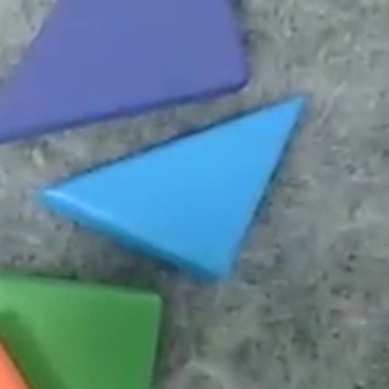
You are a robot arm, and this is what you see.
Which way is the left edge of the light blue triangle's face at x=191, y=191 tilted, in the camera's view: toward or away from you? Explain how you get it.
Normal (right, down, forward): (0.17, -0.14, -0.98)
Result: toward
